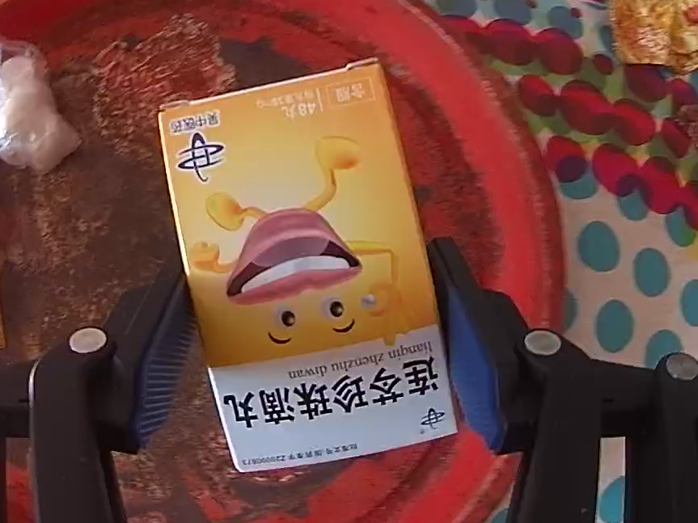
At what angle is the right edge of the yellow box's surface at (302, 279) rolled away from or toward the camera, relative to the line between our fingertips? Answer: toward the camera by 8 deg
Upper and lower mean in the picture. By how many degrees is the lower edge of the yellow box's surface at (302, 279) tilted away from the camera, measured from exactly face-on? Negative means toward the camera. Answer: 5
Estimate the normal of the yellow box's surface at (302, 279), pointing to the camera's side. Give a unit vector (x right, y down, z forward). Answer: x=-0.06, y=0.05, z=-1.00
